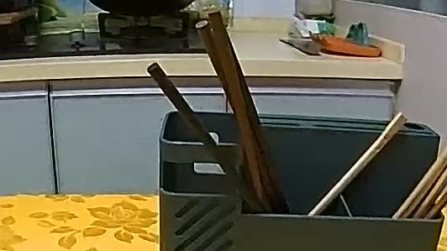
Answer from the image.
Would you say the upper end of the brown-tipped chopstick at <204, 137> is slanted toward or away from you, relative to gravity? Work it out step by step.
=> Ends: upper <150, 65>; lower <257, 210>
Axis, lower to upper (right, down, forward): [-0.48, -0.69, -0.53]
Up: [0.03, -0.96, -0.28]
Result: toward
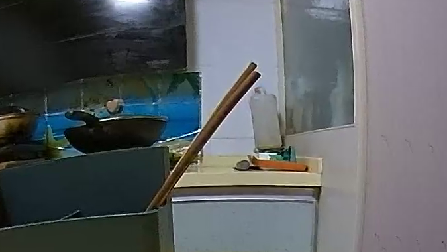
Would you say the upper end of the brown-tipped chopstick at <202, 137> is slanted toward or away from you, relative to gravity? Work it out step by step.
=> Ends: upper <258, 66>; lower <151, 212>
Axis, lower to upper (right, down, forward): [0.53, -0.77, 0.35]
Up: [-0.02, -1.00, 0.07]
Result: away
